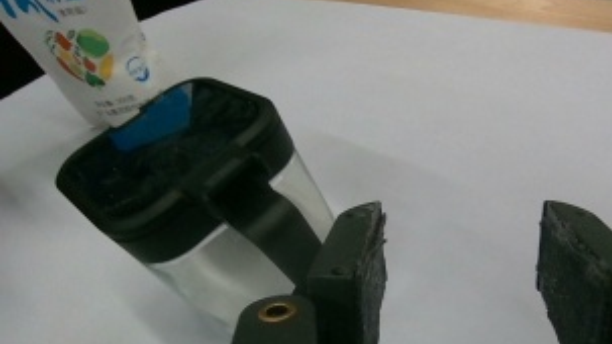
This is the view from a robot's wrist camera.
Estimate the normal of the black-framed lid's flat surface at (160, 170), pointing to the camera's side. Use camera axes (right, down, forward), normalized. x=-0.37, y=-0.74, z=-0.57
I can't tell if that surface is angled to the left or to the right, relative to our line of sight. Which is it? to the left
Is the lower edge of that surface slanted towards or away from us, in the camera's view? towards us
